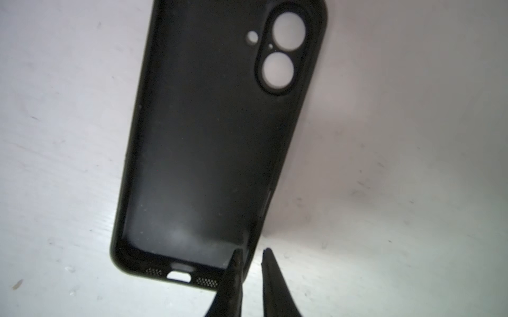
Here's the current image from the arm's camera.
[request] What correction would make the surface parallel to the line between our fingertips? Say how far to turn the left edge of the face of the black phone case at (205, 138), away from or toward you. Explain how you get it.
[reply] Normal (right, down, forward): x=0.08, y=0.20, z=-0.98
Line between the fingertips: x=1.00, y=0.00, z=0.01
Result: Turn it 4 deg away from me
